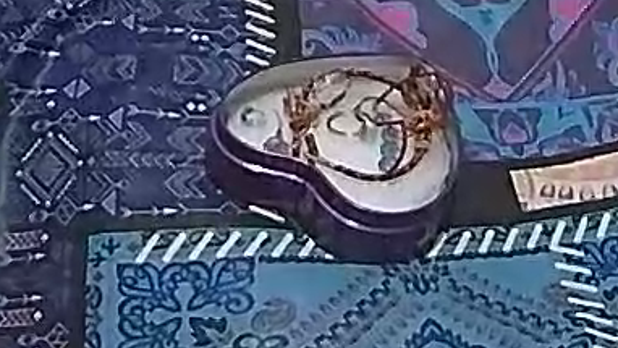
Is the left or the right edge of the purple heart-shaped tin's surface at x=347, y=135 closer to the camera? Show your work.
Normal (right, down, forward): [0.21, -0.53, -0.82]
Result: the left edge
